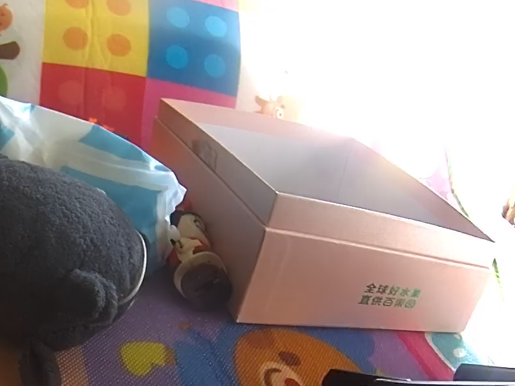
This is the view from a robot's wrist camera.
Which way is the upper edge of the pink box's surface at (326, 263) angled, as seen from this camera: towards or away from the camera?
Towards the camera.
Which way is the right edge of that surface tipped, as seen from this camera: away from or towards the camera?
Away from the camera.
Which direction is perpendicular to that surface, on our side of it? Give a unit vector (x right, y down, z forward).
x=0.47, y=0.30, z=-0.83
